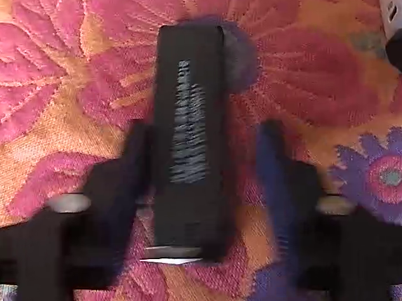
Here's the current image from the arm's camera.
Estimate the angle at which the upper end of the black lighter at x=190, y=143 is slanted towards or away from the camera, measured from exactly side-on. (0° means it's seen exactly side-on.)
29 deg away from the camera.
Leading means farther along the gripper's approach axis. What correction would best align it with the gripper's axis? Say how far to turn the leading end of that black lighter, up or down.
Turn it 32 deg down.
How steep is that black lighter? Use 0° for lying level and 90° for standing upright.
7 deg.
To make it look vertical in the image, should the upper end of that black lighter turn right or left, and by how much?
Turn it 3 deg right.
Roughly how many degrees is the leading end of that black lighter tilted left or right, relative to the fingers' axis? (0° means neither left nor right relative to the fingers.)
3 deg left.
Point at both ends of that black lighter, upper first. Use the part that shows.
x=185, y=23 and x=195, y=262
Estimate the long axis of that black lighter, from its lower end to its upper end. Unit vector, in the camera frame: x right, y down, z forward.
x=-0.05, y=-0.90, z=0.43
